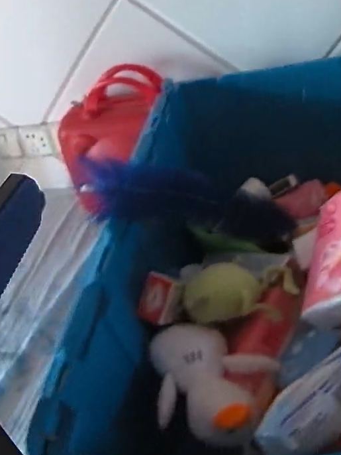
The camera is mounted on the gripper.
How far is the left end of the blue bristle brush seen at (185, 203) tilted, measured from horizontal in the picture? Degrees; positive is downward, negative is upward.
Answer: -14
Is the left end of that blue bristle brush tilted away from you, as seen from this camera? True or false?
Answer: False.
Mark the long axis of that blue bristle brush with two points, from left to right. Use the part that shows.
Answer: (76, 173) and (295, 226)
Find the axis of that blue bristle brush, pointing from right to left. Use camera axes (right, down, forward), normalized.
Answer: (-0.73, -0.14, -0.67)
